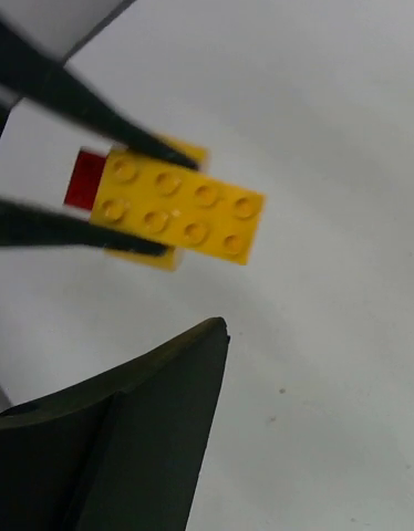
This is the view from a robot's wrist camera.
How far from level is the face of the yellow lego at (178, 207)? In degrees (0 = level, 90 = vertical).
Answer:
29 degrees.
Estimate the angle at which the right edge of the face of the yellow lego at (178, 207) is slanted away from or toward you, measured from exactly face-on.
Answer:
Toward by 10 degrees.
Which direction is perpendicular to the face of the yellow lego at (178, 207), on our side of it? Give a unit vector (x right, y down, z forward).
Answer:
[-0.12, 0.05, -0.99]
